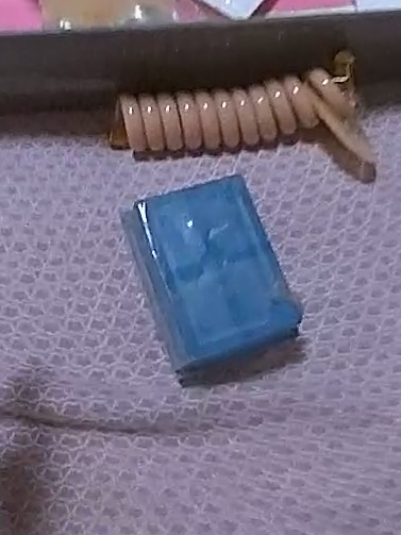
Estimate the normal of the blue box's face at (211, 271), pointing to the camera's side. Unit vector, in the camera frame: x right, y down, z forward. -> x=0.11, y=-0.25, z=-0.96
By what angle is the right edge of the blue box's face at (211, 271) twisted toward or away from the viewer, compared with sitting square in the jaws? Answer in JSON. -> {"direction": "away", "degrees": 8}
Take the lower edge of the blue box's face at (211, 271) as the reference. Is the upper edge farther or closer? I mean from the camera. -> farther
